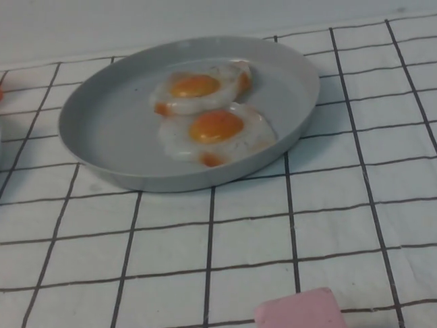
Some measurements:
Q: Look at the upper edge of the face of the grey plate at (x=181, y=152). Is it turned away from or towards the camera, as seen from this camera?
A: Away
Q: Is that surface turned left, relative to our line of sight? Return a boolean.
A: True
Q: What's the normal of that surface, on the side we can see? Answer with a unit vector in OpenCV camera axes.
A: [-0.23, -0.79, -0.57]
